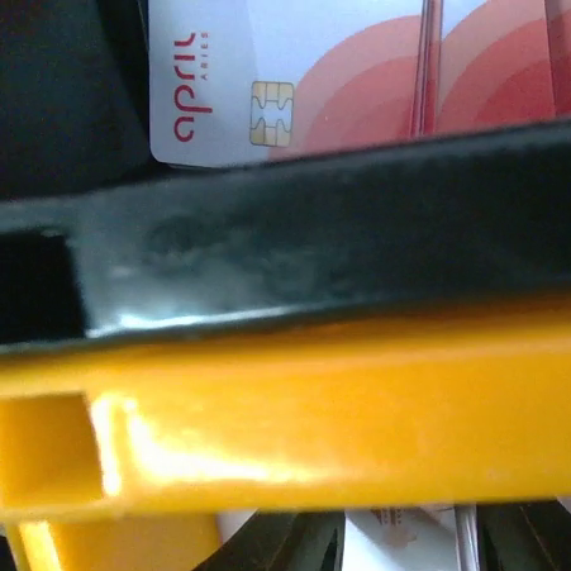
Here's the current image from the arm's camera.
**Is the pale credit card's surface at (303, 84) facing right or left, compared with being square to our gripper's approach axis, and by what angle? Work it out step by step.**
Normal (right, down, forward): x=-0.33, y=0.14, z=-0.93
Fingers: x=0.22, y=-0.41, z=0.89
Result: 6 deg left

